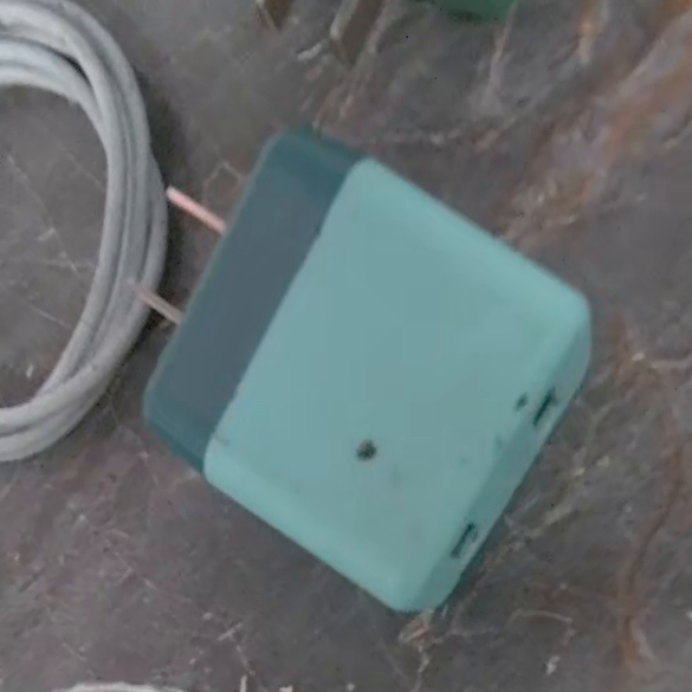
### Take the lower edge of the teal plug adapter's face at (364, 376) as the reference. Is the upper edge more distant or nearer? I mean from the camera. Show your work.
Normal (right, down, forward): [-0.26, -0.27, -0.93]
Result: More distant.

